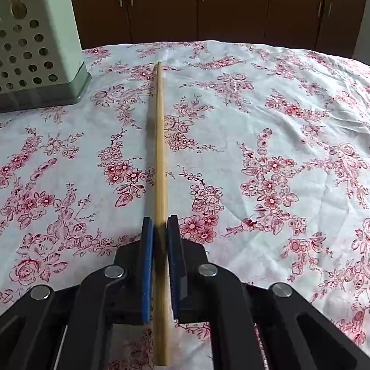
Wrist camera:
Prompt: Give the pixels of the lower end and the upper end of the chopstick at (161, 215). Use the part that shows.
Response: (162, 365) and (159, 61)

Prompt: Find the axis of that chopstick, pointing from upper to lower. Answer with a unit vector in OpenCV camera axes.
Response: (0.07, 0.82, -0.57)

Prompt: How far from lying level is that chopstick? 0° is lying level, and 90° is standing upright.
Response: 1°

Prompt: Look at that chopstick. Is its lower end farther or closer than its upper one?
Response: closer

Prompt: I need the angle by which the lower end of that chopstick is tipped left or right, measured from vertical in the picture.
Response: right by 1°

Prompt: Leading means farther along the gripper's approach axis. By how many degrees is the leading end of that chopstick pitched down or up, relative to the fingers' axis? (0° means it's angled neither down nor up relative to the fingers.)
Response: up by 35°

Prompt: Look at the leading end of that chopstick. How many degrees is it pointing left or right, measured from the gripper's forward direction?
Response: left by 1°

